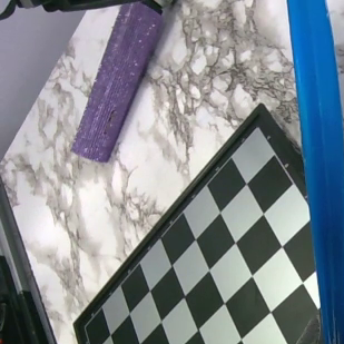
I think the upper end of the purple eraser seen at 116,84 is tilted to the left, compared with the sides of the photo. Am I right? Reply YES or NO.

NO

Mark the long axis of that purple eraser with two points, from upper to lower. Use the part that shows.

145,5 and 89,159

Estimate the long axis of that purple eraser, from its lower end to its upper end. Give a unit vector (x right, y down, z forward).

x=0.37, y=-0.92, z=-0.12

